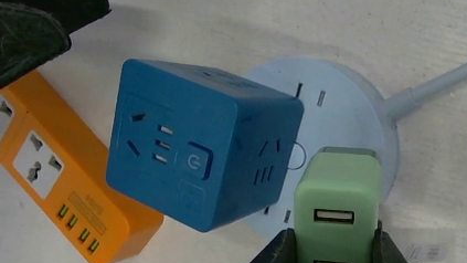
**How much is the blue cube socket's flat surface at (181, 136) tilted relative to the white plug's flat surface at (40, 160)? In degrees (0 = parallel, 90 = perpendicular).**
2 deg

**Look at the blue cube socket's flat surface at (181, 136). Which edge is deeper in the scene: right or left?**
The left edge

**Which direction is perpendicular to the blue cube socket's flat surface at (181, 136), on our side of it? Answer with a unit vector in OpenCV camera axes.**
(-0.56, 0.05, -0.83)

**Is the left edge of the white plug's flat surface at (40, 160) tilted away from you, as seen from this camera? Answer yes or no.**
Yes

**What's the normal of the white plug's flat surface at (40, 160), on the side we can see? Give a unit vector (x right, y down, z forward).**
(-0.53, 0.06, -0.85)

